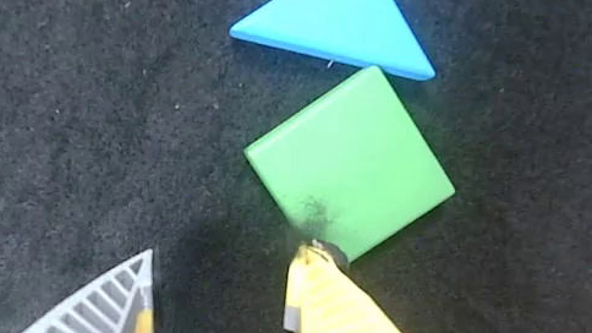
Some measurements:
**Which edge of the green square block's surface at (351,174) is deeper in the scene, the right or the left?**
right

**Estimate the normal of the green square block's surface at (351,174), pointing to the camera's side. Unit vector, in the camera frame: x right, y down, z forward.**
(0.19, 0.06, -0.98)

